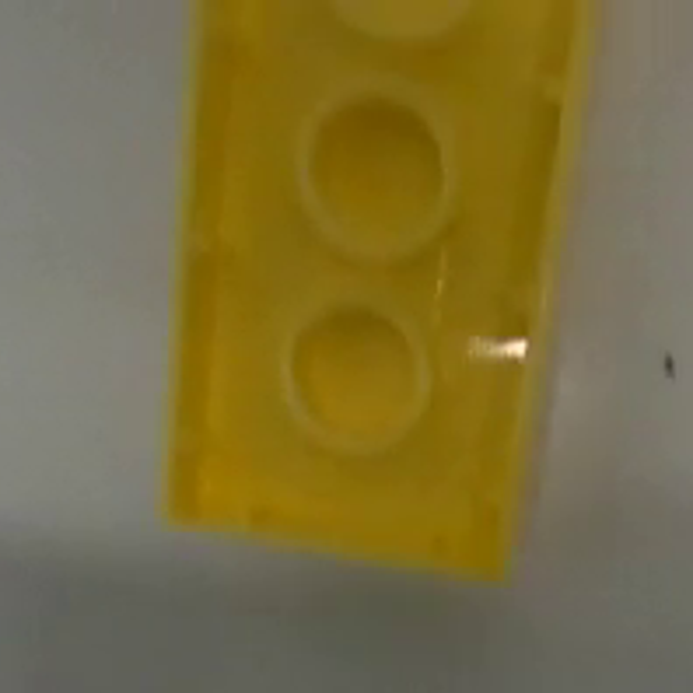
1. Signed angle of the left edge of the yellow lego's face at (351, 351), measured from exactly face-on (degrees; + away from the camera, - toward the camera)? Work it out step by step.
Normal (right, down, forward): (-0.20, -0.04, -0.98)
Result: 11
